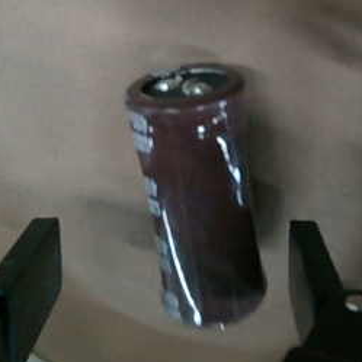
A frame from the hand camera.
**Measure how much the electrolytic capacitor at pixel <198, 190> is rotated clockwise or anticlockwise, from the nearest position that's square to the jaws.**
anticlockwise by 8 degrees

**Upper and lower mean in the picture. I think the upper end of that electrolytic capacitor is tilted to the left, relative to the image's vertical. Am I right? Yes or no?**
yes

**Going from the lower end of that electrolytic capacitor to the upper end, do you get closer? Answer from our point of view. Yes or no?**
yes

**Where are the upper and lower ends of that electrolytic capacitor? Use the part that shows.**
<176, 67> and <221, 326>

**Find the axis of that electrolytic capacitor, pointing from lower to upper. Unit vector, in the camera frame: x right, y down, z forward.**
(-0.17, -0.88, -0.44)

